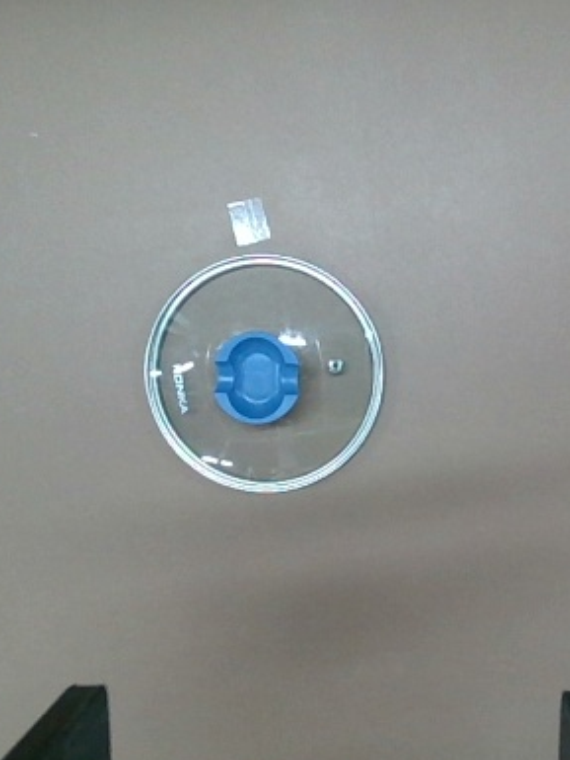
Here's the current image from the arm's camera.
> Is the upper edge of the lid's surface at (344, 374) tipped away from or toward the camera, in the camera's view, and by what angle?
toward by 3°
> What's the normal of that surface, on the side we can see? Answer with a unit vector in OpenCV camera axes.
(-0.09, 0.07, -0.99)
